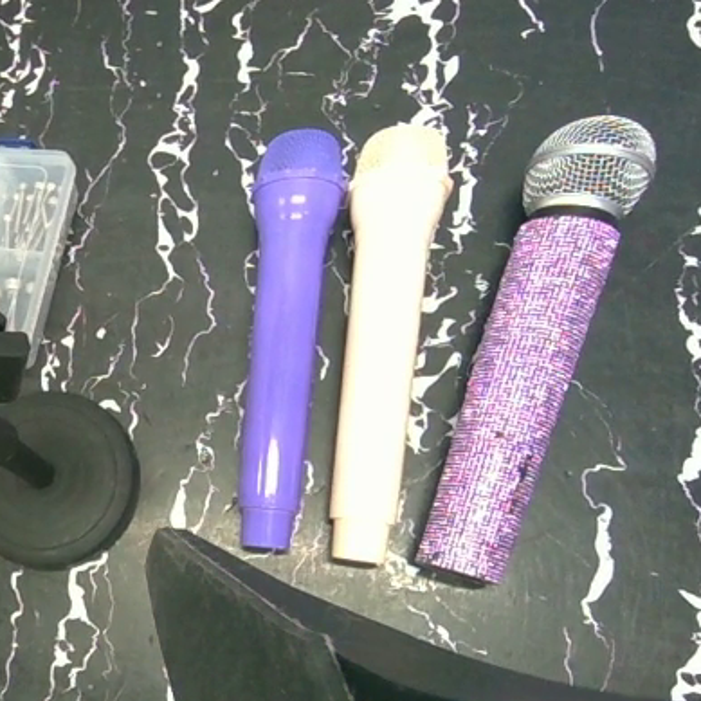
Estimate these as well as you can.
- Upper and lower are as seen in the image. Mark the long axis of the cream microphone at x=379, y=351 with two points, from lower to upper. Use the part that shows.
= x=355, y=562 and x=404, y=124
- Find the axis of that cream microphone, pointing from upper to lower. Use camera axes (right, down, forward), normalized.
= x=-0.08, y=0.97, z=-0.24
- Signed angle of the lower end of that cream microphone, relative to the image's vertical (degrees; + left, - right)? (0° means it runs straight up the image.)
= 6
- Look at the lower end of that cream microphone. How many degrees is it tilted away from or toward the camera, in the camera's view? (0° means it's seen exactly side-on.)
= toward by 15 degrees
